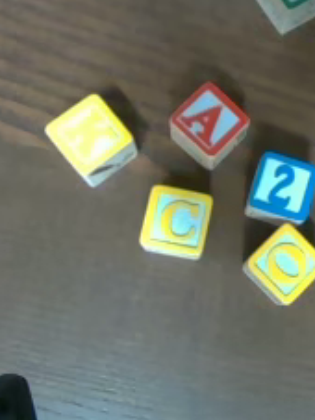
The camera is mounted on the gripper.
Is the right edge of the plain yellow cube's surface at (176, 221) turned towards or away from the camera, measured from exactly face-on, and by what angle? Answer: 1 degree towards the camera.
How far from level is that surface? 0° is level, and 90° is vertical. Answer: 0 degrees.
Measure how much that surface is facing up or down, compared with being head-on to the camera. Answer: 8 degrees up.
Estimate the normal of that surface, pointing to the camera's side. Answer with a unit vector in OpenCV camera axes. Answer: x=-0.05, y=-0.16, z=-0.99
